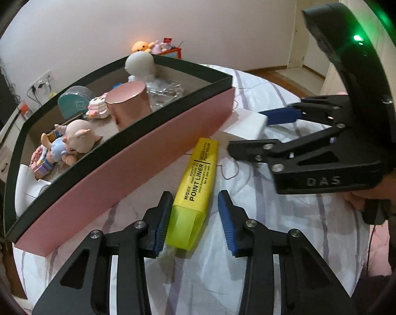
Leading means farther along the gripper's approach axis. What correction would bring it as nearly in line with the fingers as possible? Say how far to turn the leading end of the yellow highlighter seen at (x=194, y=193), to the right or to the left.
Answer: turn it left by 17°
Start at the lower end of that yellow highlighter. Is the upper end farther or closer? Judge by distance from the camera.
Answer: farther
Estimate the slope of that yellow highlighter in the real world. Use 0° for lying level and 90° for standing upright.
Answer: 3°
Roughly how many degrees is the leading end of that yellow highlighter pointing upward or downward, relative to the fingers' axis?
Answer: up by 35°
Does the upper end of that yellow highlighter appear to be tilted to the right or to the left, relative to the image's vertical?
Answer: right
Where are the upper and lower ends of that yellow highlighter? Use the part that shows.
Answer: (x=209, y=138) and (x=178, y=248)
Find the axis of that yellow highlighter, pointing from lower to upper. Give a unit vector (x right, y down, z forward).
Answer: [0.23, -0.76, 0.62]
